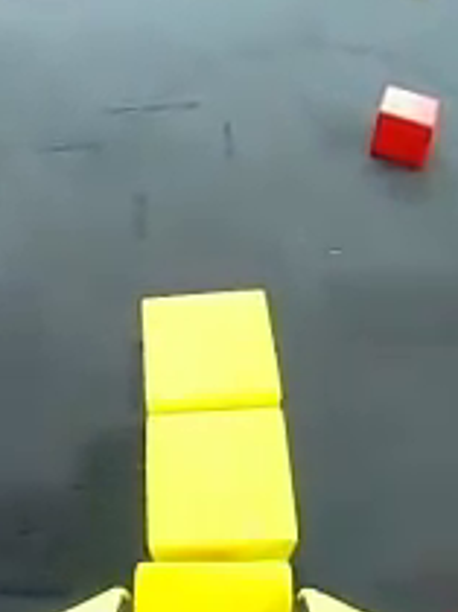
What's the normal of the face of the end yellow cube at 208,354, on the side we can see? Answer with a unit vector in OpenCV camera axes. x=0.03, y=-0.60, z=-0.80
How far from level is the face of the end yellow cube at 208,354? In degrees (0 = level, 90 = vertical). 1°
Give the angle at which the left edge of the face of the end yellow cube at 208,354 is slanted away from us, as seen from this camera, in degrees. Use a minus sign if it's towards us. 0
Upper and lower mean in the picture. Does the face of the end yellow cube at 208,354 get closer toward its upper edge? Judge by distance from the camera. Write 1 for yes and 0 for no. 0
